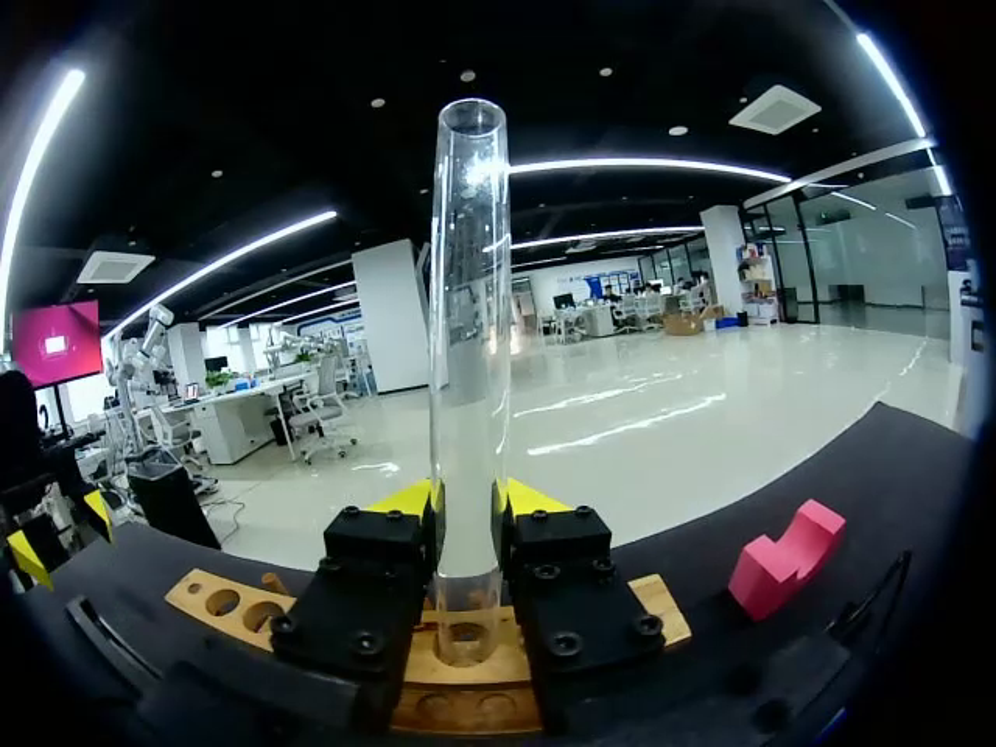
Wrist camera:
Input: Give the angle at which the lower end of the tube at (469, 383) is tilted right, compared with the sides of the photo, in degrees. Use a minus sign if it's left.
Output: 0
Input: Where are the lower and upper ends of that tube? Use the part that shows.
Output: (469, 665) and (473, 100)
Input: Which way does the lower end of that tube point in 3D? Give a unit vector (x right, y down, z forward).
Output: (-0.01, 1.00, 0.04)
